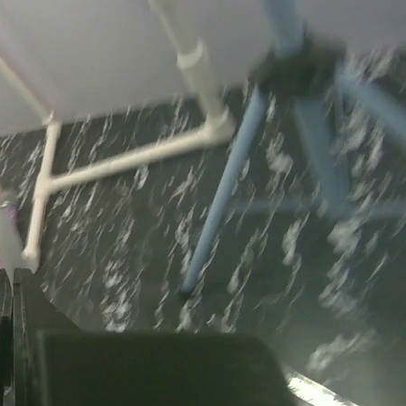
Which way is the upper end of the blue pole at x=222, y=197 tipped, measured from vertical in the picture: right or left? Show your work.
Ends: upper x=263, y=90; lower x=185, y=294
Result: right
